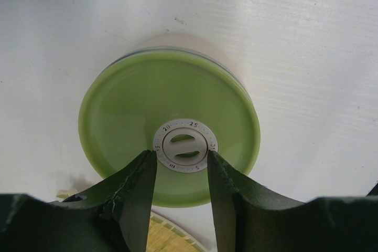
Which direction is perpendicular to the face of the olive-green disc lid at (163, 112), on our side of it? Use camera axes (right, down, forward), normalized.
x=-0.06, y=0.52, z=-0.85
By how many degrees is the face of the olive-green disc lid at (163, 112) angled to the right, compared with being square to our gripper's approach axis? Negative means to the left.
-5
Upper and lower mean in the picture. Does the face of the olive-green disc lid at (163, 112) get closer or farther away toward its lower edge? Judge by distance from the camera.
farther away
